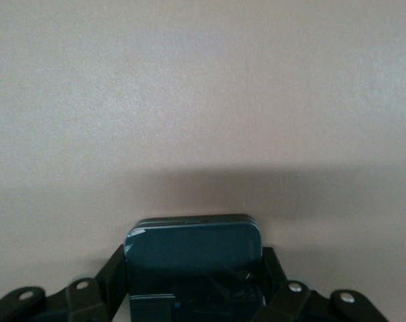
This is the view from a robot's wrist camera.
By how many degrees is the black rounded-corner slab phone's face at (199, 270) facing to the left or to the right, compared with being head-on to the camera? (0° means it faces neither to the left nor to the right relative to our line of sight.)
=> 0°
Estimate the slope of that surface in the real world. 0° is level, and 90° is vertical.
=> 1°
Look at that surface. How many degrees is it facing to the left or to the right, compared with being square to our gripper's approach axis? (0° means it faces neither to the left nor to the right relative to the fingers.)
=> 3° right
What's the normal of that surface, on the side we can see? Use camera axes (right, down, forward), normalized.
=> x=0.01, y=0.06, z=-1.00
